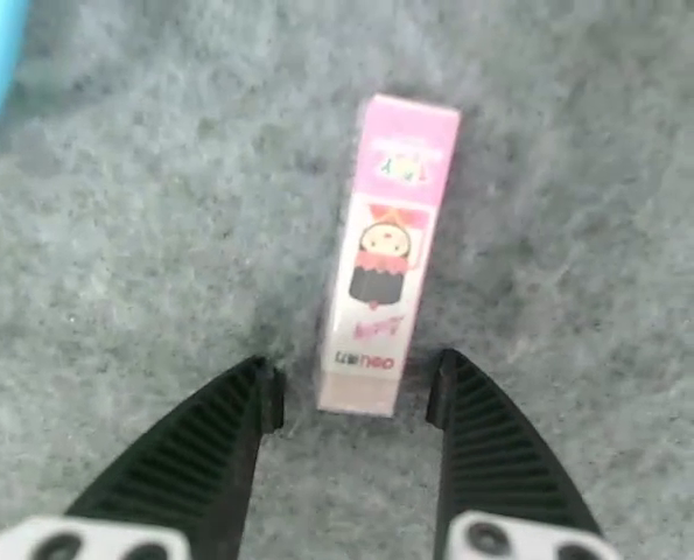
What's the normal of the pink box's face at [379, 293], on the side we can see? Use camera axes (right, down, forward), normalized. [0.13, 0.30, -0.95]
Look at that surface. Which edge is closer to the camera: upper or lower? upper
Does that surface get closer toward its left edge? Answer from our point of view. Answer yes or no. yes
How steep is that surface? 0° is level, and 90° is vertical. 1°
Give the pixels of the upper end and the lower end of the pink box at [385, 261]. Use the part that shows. [420, 102] and [351, 415]
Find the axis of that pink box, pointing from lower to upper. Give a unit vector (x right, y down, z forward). [0.19, -0.94, -0.27]
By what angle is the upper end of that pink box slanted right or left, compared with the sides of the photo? right by 12°
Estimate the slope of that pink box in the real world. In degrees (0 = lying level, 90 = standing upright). 1°
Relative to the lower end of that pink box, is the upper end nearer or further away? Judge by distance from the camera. nearer
